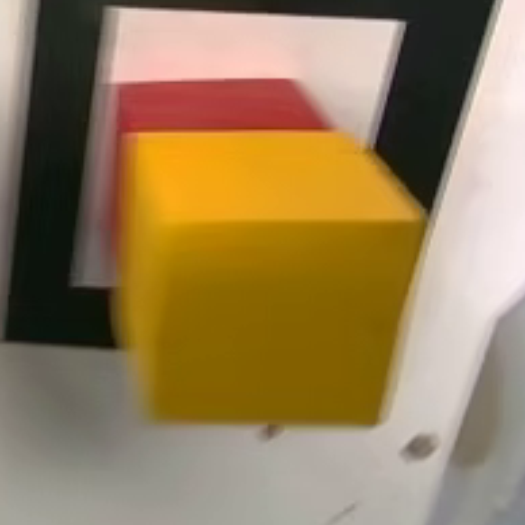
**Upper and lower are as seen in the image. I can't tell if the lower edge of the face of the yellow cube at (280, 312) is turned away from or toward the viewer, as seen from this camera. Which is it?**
Away from the viewer

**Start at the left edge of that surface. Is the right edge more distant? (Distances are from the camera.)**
Yes

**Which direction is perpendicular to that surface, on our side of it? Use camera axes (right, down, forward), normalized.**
[0.19, 0.47, -0.86]

